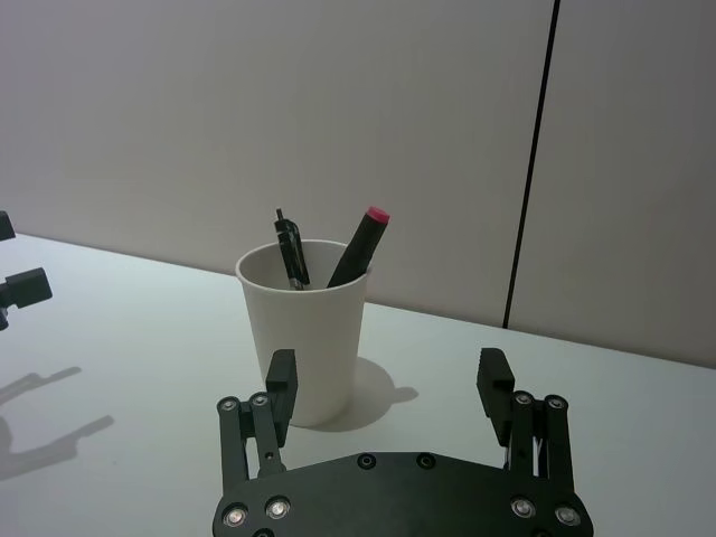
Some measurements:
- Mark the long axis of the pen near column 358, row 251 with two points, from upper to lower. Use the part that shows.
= column 381, row 210 and column 336, row 291
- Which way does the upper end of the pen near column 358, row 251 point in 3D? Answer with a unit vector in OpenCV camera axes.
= [0.45, -0.78, -0.44]
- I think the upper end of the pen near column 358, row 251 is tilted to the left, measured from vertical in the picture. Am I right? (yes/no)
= no
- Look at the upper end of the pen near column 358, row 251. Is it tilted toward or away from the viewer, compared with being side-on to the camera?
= toward
